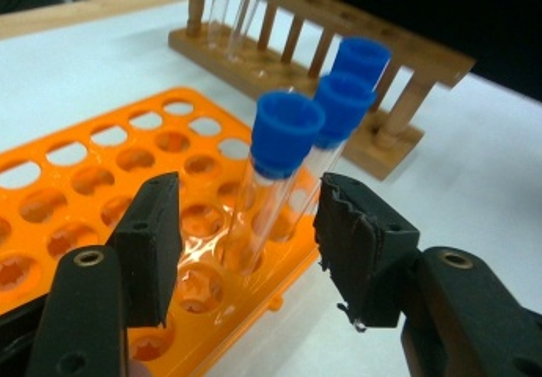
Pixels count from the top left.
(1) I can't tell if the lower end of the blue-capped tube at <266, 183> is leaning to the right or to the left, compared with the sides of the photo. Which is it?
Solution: Left.
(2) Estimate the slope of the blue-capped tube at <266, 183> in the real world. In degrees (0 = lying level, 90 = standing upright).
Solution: 87°.
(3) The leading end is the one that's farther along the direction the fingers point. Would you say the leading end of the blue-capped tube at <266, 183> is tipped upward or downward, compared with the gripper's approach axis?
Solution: Down.
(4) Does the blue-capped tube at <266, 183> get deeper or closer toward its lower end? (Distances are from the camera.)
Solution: Deeper.
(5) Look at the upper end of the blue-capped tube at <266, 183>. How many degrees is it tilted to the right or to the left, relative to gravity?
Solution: 0°.
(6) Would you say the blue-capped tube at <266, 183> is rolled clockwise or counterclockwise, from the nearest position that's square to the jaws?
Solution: CW.
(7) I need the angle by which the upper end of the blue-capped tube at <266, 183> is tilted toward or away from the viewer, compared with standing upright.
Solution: 3° toward.
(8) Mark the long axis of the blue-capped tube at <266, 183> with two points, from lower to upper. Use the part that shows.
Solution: <234, 271> and <298, 94>
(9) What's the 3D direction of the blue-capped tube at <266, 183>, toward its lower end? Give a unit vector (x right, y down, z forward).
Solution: [-0.24, 0.63, 0.74]
